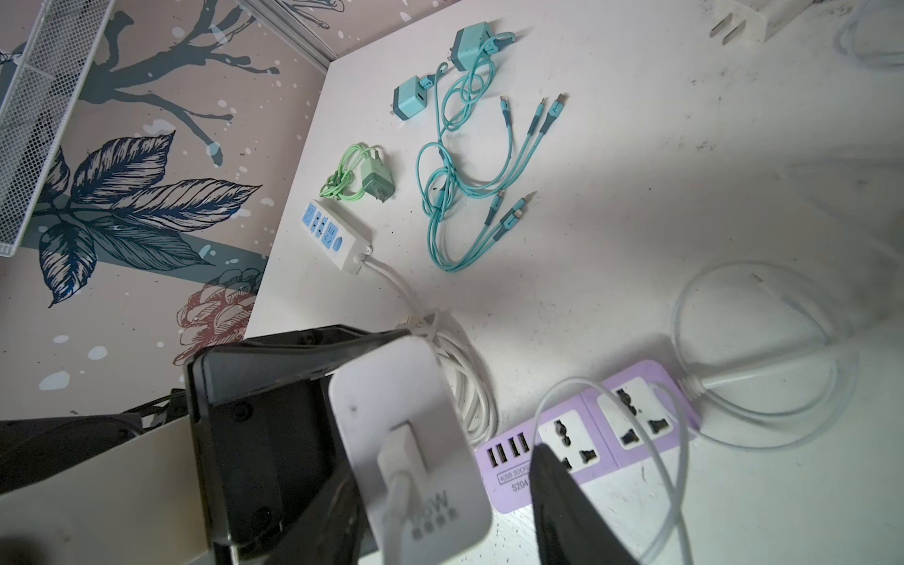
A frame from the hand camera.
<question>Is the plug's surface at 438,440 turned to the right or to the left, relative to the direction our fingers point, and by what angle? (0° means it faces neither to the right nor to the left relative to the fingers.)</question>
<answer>Left by 3°</answer>
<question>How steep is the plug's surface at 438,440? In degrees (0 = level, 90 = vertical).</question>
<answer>36°</answer>
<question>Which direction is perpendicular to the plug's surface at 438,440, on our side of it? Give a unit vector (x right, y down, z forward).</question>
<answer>[-0.02, -0.14, -0.99]</answer>
